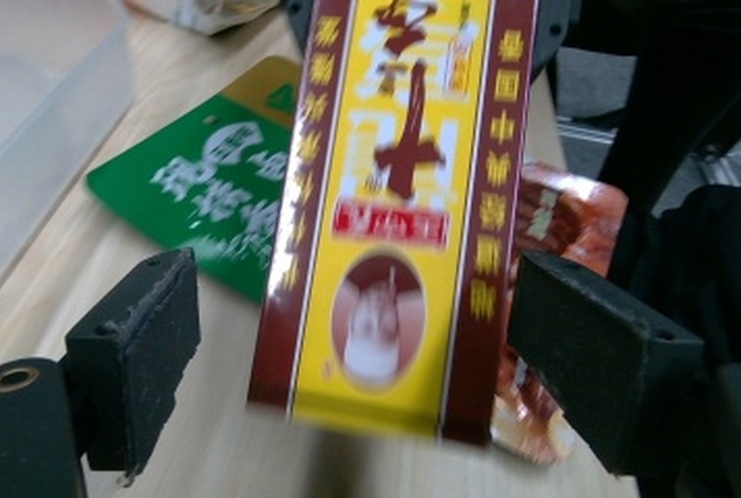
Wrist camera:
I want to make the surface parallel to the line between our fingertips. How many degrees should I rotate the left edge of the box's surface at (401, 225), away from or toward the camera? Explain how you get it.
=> Normal (right, down, forward): x=0.03, y=-0.10, z=-0.99
Line between the fingertips: x=0.99, y=0.00, z=0.12
Result: turn it toward the camera by 5 deg
